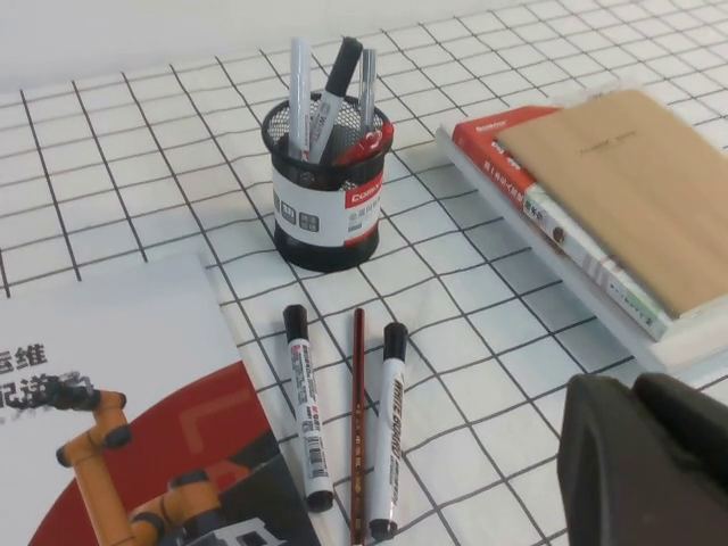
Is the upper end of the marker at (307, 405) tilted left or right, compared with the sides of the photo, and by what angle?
7 degrees left.
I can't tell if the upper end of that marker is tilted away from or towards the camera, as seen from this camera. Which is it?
Away.
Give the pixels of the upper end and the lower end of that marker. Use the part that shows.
(294, 304) and (321, 511)
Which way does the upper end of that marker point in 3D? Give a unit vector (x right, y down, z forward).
[-0.16, -0.71, 0.69]
